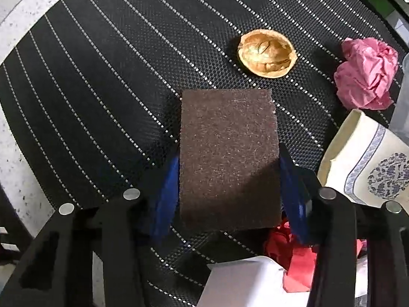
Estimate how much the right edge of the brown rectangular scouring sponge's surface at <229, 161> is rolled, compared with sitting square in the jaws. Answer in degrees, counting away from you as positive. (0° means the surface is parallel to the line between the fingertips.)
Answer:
1
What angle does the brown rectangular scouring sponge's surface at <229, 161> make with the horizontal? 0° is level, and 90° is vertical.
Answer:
8 degrees
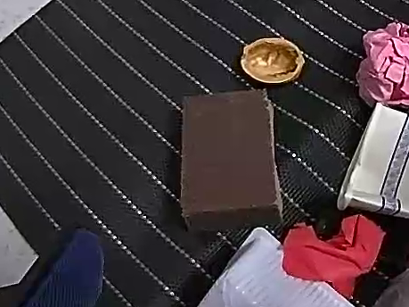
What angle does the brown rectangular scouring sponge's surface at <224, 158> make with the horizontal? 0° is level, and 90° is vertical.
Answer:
5 degrees
